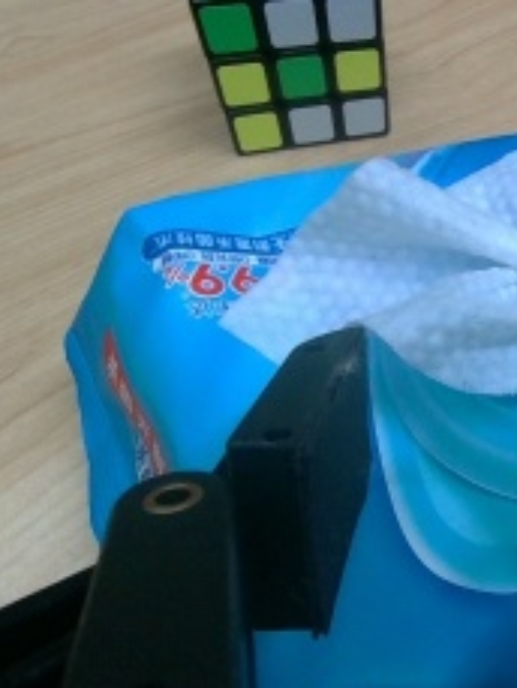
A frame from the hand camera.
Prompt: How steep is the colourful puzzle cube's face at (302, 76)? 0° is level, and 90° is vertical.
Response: 89 degrees.

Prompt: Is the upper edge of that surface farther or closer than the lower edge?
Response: Closer.

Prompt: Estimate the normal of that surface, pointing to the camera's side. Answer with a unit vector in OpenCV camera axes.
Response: x=0.08, y=0.81, z=-0.58

